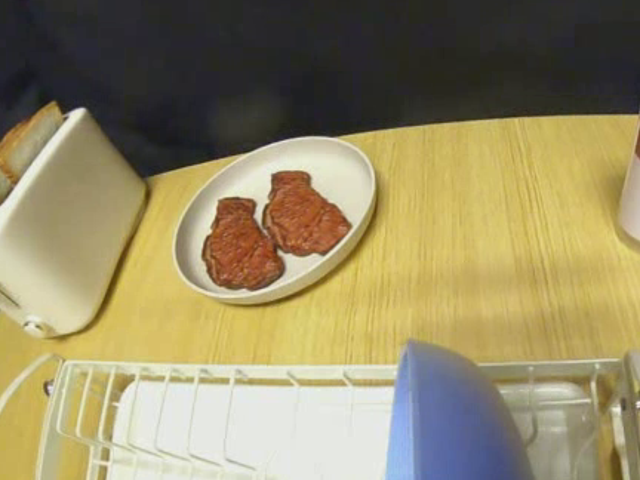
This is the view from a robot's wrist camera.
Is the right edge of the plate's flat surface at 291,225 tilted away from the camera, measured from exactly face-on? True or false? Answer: false
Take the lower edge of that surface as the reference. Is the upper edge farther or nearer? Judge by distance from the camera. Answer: farther
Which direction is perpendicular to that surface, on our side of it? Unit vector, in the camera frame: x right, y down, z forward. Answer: (-0.32, -0.62, -0.72)
